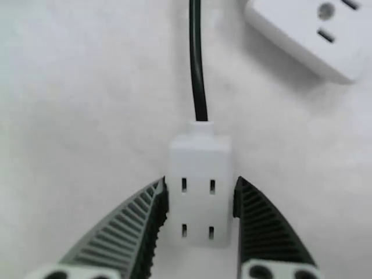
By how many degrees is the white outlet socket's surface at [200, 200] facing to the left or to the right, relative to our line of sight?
To the left by 8 deg.
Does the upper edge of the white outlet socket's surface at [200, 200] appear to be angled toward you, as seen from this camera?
Yes.
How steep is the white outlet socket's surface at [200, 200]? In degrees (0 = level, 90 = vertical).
6 deg.
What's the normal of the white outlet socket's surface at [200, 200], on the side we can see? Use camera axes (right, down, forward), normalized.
(-0.18, 0.22, -0.96)
